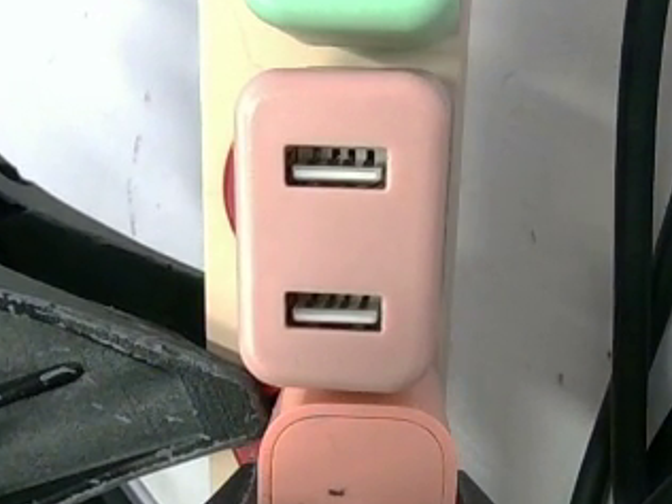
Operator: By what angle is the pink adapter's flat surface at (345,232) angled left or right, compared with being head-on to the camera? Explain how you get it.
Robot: Normal (right, down, forward): (-0.10, 0.16, -0.98)
Result: left by 5°
